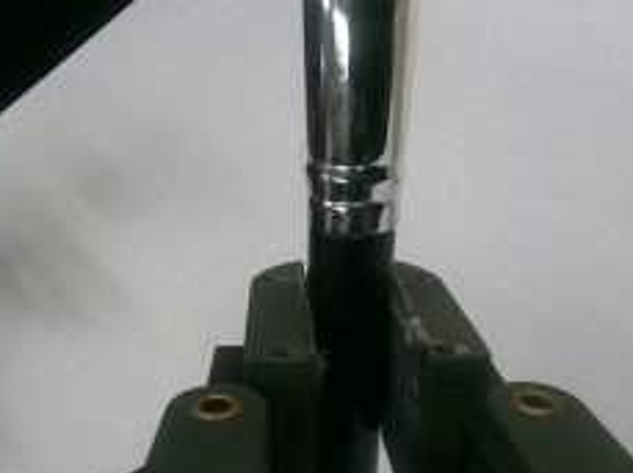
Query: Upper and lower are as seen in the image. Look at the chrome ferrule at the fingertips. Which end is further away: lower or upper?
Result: Lower
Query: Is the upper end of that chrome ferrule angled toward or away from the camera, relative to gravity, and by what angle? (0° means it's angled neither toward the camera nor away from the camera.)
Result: Away by 22 degrees
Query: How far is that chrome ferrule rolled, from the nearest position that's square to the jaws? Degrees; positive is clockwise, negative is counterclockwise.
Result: 0
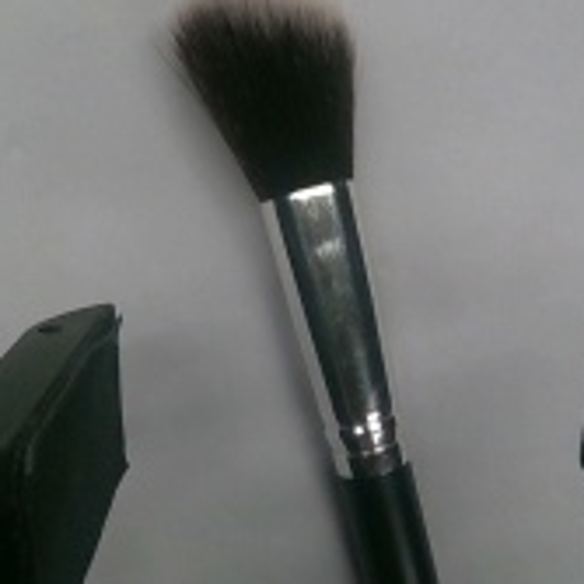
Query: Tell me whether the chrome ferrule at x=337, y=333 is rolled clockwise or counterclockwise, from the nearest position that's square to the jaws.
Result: Counterclockwise
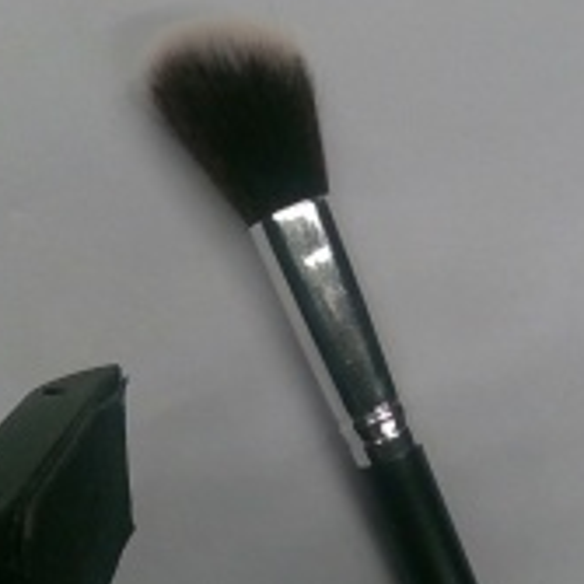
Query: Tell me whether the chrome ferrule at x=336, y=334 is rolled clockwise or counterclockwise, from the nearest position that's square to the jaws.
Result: Counterclockwise
